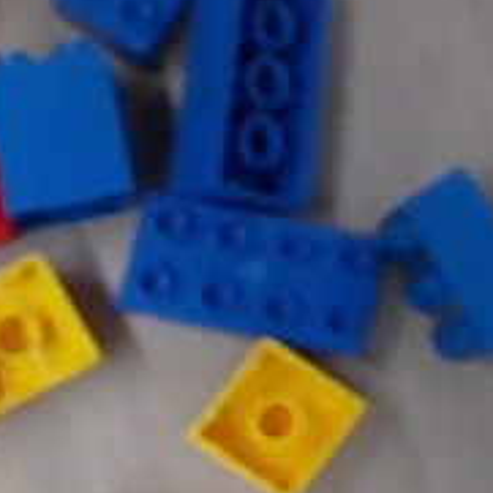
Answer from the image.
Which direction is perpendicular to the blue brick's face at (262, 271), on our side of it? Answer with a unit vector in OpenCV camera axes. [0.13, -0.12, -0.99]
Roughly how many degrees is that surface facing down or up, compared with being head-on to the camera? Up by 5°
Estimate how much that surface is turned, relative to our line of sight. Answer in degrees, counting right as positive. 8
